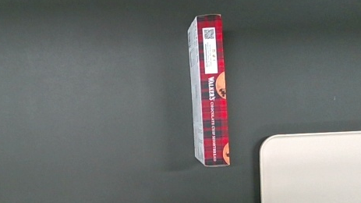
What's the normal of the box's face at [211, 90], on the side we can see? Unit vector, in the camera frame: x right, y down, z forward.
[0.13, -0.03, -0.99]

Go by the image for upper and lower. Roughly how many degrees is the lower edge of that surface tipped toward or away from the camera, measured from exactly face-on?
4 degrees toward

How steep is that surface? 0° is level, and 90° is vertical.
1 degree

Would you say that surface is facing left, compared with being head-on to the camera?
nope

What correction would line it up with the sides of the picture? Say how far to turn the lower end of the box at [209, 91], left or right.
turn it 1 degree left

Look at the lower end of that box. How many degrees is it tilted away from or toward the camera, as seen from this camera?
2 degrees toward

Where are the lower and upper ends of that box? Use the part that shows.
[210, 165] and [207, 14]

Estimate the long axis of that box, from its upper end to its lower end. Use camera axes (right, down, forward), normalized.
[0.03, 1.00, 0.00]

